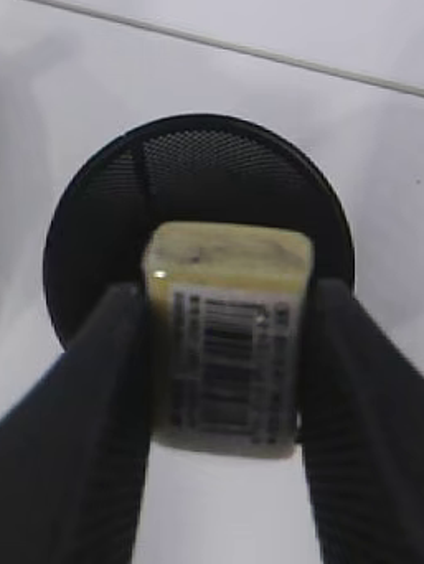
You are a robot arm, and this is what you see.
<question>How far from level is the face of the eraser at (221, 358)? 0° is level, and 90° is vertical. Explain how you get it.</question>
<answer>Normal (right, down, forward): (-0.11, 0.46, -0.88)
Up: (0.00, -0.19, -0.98)
Result: 39°</answer>
